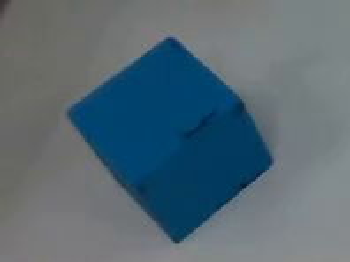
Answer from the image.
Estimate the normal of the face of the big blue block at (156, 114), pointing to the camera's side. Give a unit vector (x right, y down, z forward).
x=-0.33, y=-0.54, z=-0.77
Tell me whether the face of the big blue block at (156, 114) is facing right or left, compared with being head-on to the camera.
Left.
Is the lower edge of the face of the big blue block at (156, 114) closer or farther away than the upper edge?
Closer.
